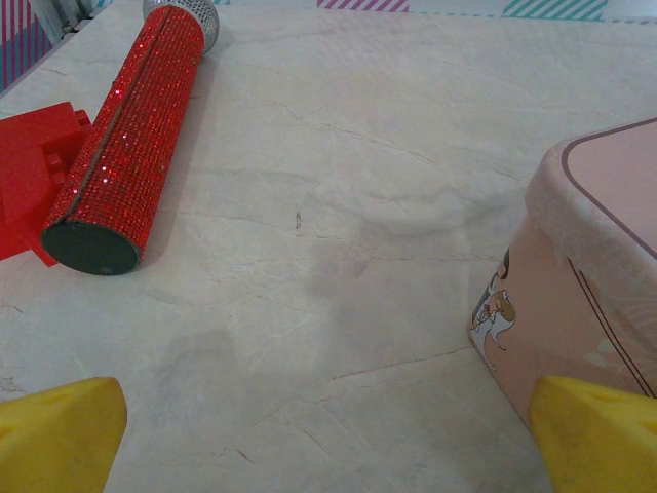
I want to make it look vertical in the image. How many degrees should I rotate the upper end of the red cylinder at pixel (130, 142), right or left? turn it 20 degrees left
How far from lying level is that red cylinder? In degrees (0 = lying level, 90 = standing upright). 3 degrees
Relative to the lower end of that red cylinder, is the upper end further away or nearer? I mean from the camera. further away
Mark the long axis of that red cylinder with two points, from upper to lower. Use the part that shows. (179, 7) and (84, 271)
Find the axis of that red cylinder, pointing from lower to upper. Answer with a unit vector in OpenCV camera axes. x=-0.05, y=-0.81, z=0.59
